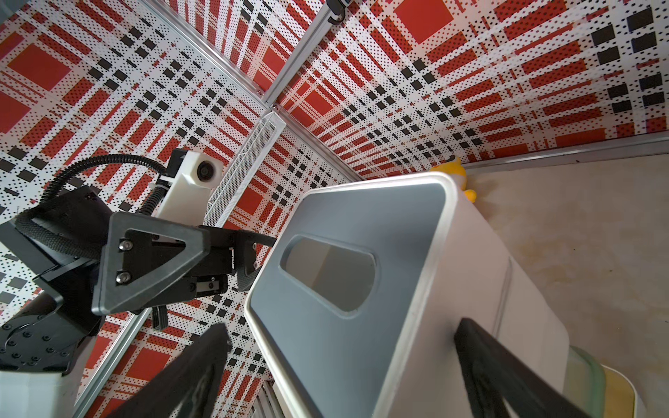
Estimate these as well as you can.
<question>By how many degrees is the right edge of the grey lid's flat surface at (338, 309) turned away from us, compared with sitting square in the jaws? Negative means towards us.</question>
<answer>-47</answer>
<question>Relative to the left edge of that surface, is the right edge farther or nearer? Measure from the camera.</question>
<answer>nearer</answer>
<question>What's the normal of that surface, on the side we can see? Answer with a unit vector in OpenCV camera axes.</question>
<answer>(-0.73, -0.52, -0.44)</answer>
